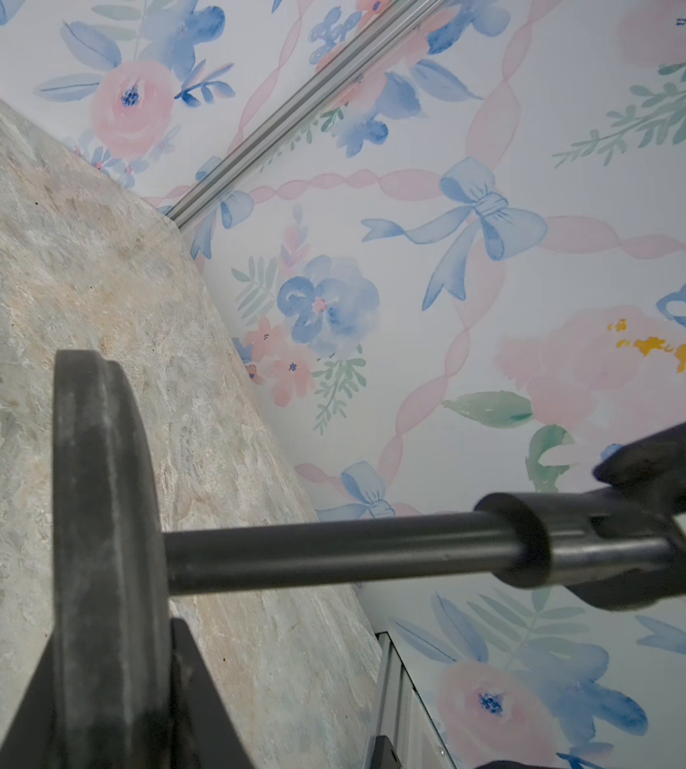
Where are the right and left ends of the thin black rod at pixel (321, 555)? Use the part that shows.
(524, 541) and (166, 565)
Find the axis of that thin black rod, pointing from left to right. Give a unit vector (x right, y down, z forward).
x=0.86, y=-0.04, z=0.51
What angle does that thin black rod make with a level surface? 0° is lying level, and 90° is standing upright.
45°
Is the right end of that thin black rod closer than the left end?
No
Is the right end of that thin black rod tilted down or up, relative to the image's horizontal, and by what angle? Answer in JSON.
{"direction": "up", "degrees": 4}
